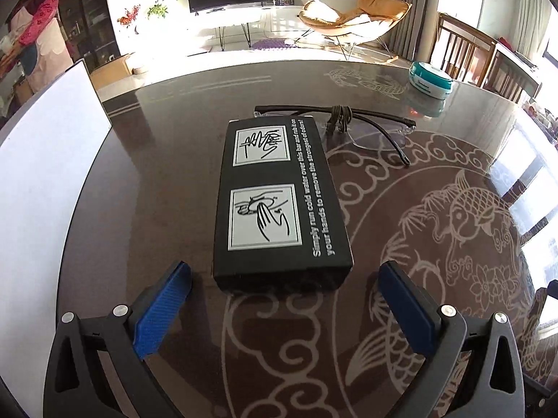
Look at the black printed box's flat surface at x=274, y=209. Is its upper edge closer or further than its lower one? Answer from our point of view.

Further.

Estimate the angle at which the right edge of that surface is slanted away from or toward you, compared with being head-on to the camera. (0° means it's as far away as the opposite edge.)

4 degrees toward.

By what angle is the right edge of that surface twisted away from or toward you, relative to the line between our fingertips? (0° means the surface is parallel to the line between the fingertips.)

2 degrees toward.

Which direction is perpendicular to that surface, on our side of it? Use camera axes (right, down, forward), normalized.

x=-0.04, y=-0.51, z=-0.86

